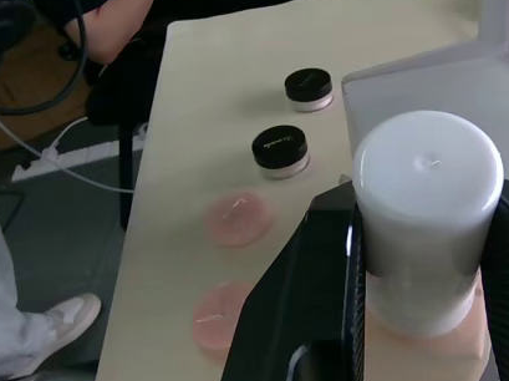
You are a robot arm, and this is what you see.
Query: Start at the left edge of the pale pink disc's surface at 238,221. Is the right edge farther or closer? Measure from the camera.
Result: Closer
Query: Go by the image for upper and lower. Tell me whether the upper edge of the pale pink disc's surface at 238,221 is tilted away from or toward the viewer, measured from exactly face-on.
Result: Away
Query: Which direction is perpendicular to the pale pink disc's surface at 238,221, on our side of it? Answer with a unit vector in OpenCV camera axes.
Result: x=-0.26, y=-0.72, z=-0.65
